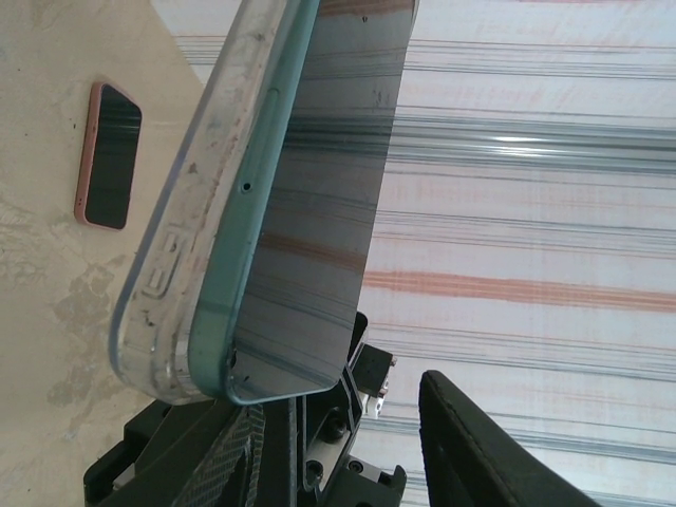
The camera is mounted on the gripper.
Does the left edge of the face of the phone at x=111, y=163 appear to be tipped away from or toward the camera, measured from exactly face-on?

toward

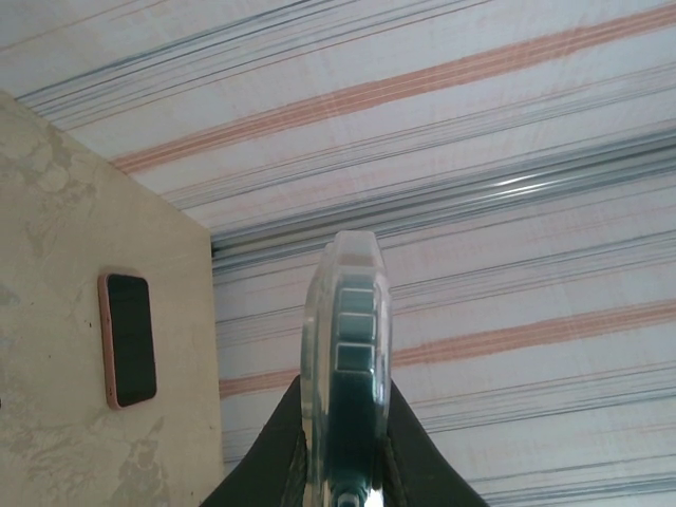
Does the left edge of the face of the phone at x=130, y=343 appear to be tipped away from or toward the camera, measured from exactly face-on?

toward

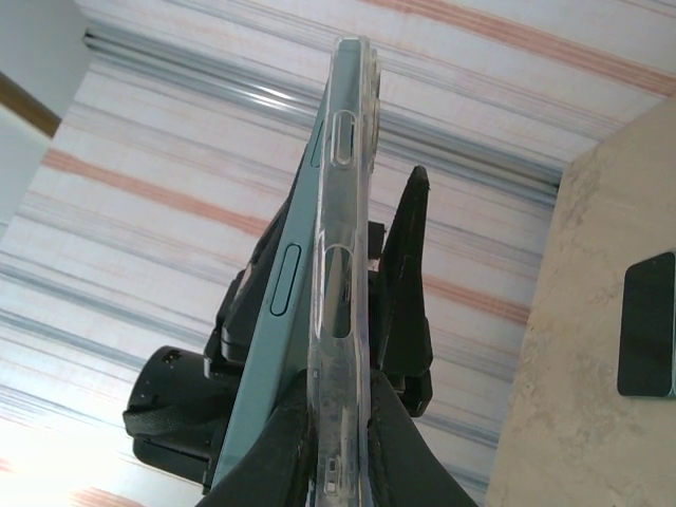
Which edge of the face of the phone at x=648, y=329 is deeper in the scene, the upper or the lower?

upper

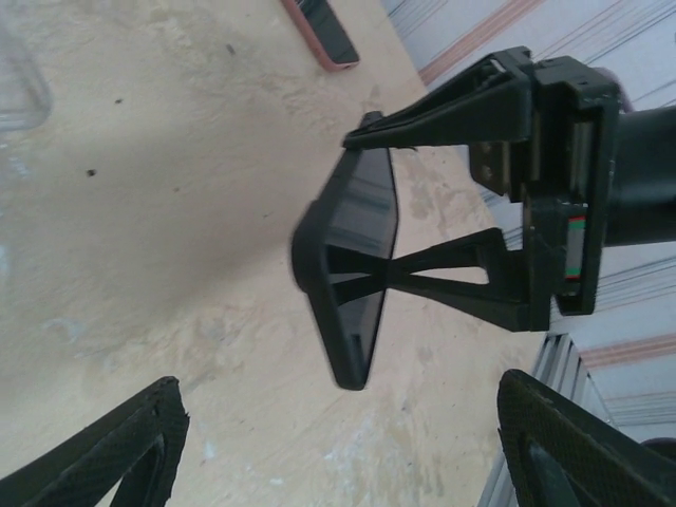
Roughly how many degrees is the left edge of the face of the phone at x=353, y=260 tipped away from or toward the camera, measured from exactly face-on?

toward by 74 degrees

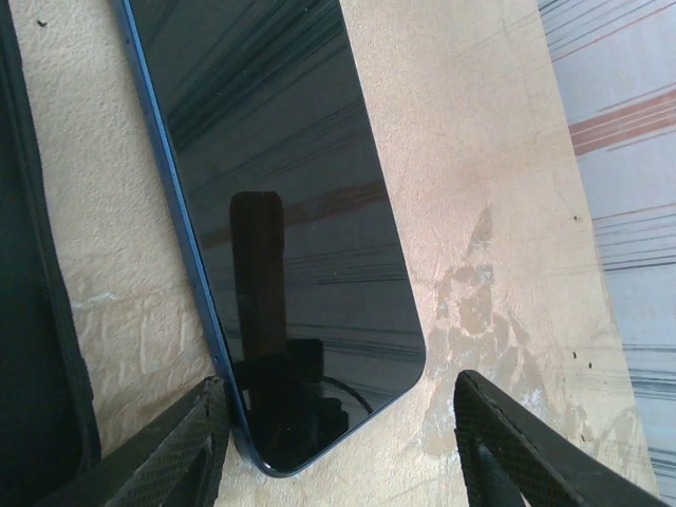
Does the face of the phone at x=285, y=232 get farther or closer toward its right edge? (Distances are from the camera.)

farther

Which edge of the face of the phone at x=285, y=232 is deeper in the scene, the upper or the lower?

upper

